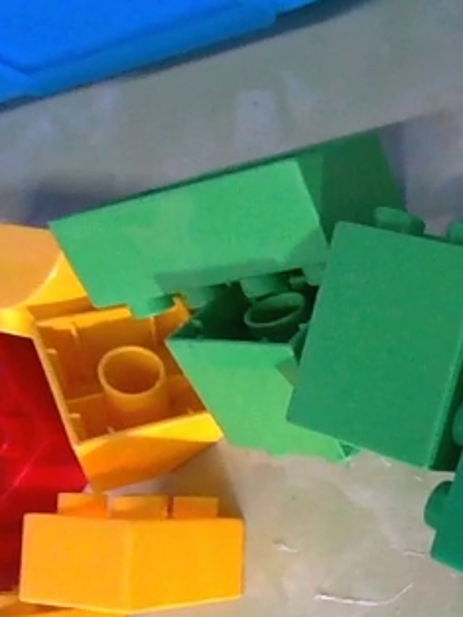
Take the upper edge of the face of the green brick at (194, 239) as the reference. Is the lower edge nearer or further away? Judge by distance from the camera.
Further away.
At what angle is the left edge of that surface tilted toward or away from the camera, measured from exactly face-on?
Away by 40 degrees.
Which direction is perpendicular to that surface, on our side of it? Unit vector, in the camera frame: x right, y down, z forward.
(-0.59, 0.32, -0.74)
